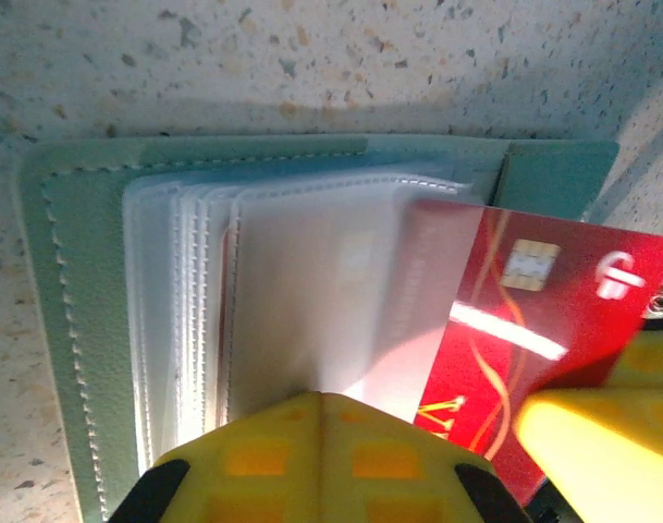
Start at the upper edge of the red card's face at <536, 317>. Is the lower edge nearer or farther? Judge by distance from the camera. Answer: Farther
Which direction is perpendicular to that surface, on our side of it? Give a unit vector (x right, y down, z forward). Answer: (-0.24, 0.41, -0.88)
